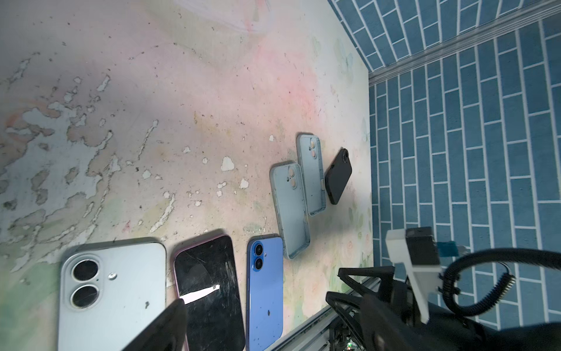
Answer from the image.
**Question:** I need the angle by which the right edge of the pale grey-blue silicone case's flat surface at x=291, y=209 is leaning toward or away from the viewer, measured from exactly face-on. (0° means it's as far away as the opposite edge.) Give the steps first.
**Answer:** Normal (right, down, forward): x=0.76, y=-0.10, z=-0.64
Result: away by 53°

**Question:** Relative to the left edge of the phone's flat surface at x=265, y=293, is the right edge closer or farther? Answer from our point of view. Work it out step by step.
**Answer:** Normal (right, down, forward): x=0.76, y=-0.06, z=-0.64
Result: farther

